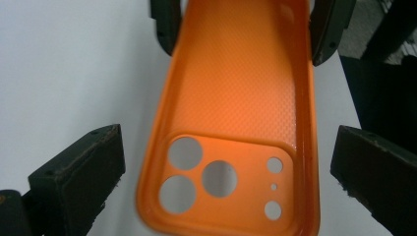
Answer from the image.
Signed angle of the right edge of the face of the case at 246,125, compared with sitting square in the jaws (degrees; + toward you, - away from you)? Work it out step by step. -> Normal (right, down, forward): x=-0.02, y=-0.41, z=-0.91
Line between the fingertips: x=1.00, y=0.00, z=0.00
Result: 1
